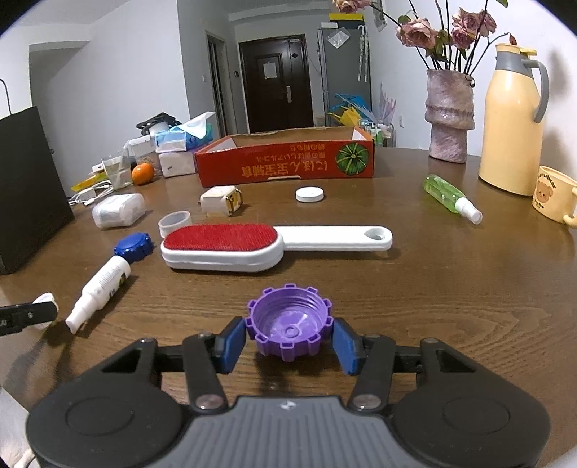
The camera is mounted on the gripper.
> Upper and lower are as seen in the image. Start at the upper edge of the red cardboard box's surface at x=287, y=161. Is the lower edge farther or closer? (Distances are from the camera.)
Farther.
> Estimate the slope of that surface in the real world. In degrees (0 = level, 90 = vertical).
89 degrees.
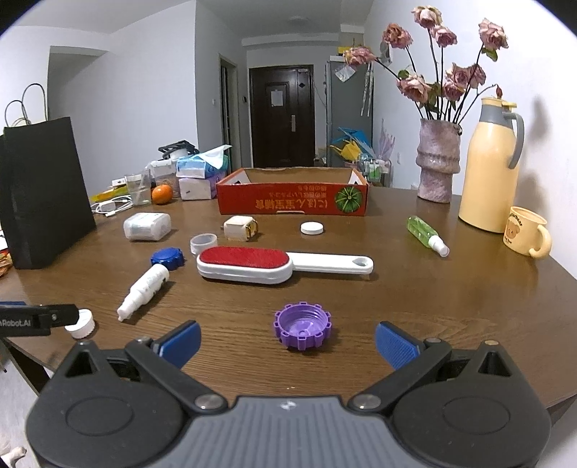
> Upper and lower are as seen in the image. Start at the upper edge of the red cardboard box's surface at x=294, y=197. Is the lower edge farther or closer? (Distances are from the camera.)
Farther.
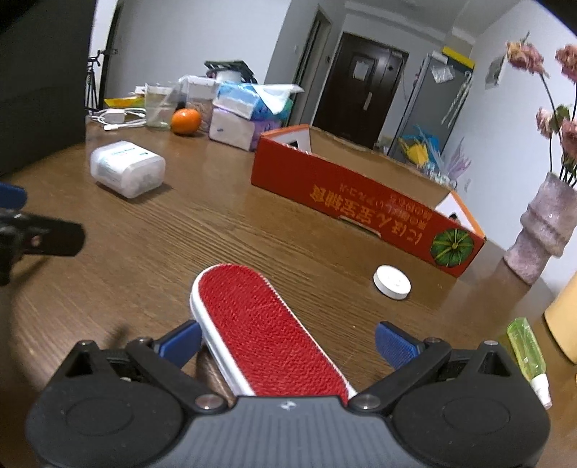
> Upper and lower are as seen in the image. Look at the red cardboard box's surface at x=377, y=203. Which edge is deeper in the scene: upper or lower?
Lower.
